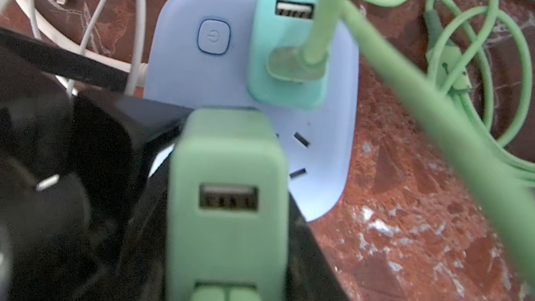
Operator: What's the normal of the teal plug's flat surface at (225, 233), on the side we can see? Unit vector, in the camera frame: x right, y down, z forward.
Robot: (0.06, 0.31, -0.95)
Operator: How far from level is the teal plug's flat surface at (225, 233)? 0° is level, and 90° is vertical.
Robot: 7°
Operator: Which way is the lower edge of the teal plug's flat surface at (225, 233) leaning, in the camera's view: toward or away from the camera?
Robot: away
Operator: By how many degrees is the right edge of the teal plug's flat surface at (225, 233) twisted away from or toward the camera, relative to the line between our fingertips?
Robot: toward by 5°
